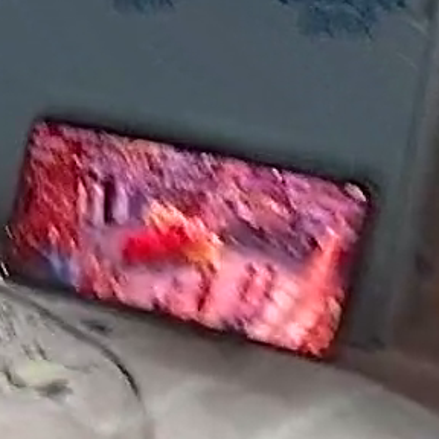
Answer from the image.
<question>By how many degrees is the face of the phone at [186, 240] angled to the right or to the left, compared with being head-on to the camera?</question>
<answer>To the left by 26°</answer>
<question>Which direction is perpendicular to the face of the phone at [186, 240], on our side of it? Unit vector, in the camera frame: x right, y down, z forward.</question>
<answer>(-0.41, -0.14, -0.90)</answer>
